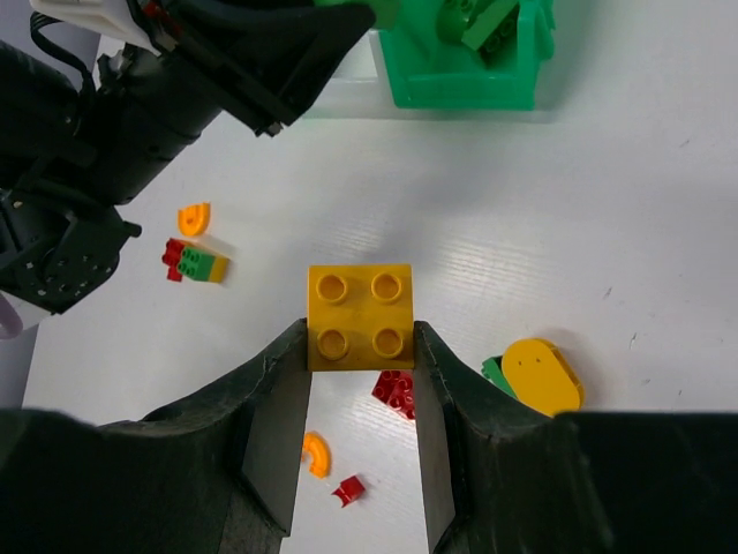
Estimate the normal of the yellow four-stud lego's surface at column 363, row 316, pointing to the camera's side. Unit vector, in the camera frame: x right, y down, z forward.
[0.01, -0.12, -0.99]
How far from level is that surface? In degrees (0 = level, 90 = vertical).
32°
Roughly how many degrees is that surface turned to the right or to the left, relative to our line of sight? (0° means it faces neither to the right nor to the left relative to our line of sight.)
0°
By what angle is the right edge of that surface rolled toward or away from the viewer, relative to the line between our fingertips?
3° away
